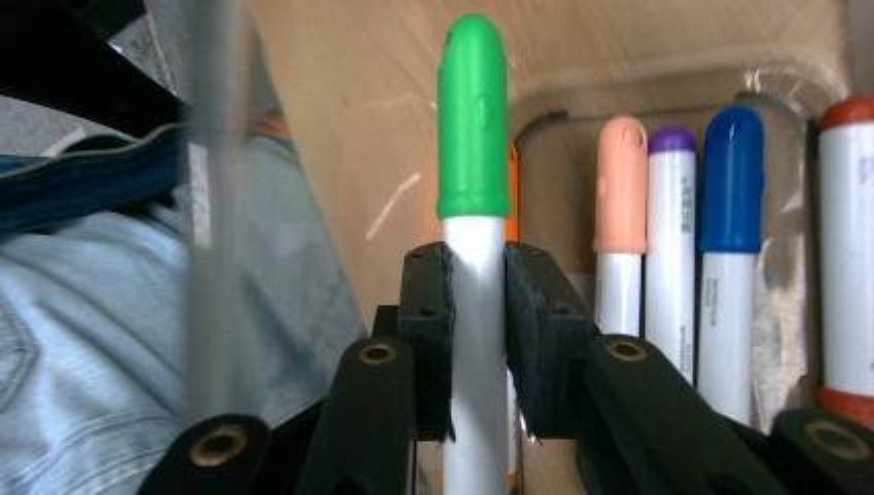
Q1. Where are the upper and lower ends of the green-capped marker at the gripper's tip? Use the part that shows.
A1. (473, 15) and (476, 217)

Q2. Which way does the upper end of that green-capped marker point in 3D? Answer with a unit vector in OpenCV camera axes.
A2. (-0.01, -1.00, 0.06)

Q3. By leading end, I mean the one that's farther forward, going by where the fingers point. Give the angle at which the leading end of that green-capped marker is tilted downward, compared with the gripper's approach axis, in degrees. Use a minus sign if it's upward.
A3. -69

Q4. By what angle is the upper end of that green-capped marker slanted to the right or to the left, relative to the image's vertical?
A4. 1 degree left.

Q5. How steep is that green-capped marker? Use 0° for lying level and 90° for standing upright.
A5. 1 degree.

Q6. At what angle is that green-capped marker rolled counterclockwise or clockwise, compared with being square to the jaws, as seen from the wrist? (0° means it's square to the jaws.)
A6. 1 degree CCW.

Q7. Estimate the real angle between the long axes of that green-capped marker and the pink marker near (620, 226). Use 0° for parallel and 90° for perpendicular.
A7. 4 degrees.

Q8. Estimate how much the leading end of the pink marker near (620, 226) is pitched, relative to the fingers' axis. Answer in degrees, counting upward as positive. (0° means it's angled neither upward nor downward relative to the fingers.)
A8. 72

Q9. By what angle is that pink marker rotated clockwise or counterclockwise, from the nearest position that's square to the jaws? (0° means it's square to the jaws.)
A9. 2 degrees CW.

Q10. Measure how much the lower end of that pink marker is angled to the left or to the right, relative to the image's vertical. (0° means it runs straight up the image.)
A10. 2 degrees left.

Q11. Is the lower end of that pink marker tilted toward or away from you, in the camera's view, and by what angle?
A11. 4 degrees toward.

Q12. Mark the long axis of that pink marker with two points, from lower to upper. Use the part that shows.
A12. (616, 334) and (624, 116)

